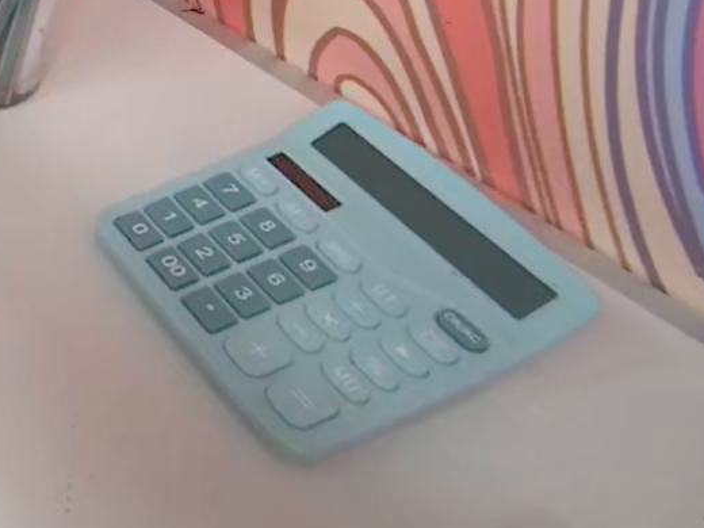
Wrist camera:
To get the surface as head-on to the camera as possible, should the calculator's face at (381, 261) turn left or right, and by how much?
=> Turn it left by 17°
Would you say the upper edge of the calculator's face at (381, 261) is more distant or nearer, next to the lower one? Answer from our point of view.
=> More distant
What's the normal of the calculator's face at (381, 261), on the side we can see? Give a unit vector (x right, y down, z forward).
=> (0.23, -0.55, -0.81)
